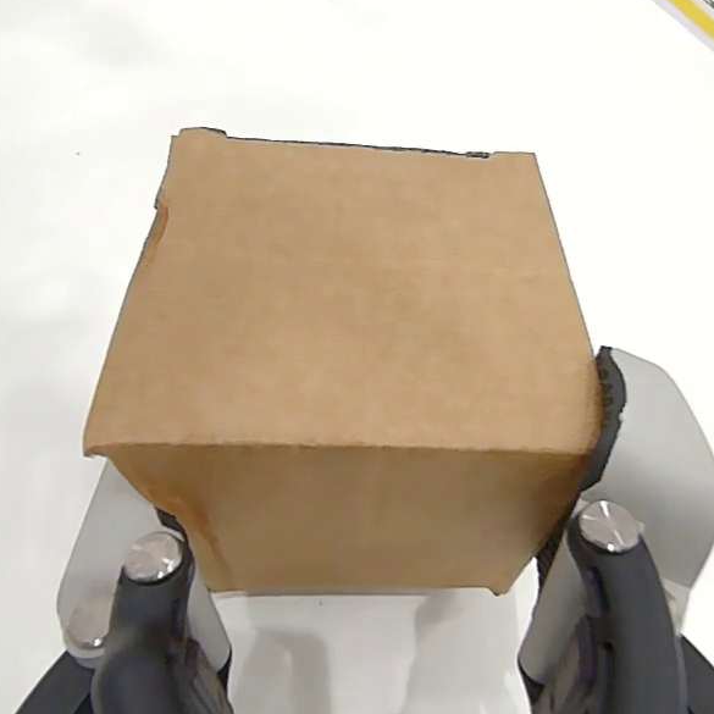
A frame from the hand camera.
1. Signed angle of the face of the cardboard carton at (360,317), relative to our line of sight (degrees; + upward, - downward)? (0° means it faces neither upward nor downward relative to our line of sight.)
40
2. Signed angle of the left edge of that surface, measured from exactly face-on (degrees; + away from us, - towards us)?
-1
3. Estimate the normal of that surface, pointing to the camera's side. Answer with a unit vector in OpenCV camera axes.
(0.00, -0.60, -0.80)
